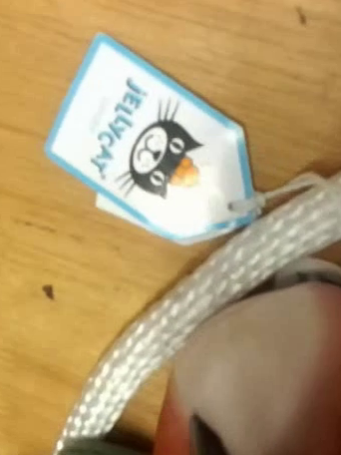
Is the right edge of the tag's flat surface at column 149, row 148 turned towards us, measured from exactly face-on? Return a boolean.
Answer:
True
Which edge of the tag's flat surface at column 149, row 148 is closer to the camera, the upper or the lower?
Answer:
Upper
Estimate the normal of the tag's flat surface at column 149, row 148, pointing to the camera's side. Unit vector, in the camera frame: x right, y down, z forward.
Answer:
[-0.26, 0.37, -0.89]
